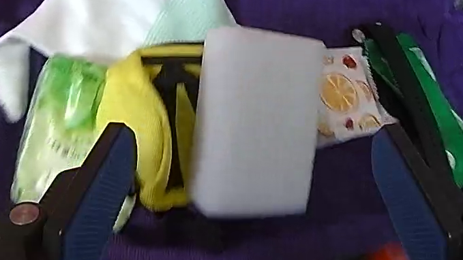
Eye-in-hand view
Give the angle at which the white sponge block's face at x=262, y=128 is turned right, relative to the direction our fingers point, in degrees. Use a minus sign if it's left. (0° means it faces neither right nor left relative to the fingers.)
24
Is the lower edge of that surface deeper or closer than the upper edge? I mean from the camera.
Deeper.
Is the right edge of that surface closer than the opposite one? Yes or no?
No.
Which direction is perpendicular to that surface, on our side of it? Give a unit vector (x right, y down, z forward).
(0.35, 0.18, -0.92)
